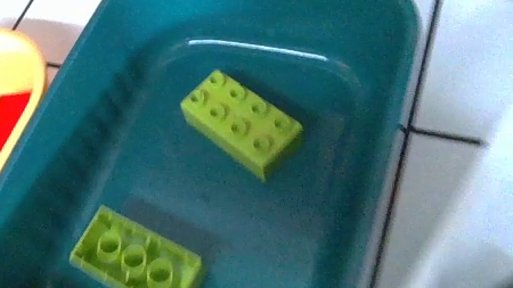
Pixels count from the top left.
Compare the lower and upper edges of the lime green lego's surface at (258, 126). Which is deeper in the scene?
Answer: The upper edge.
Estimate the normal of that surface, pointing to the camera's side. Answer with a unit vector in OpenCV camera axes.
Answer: x=-0.11, y=-0.43, z=-0.89
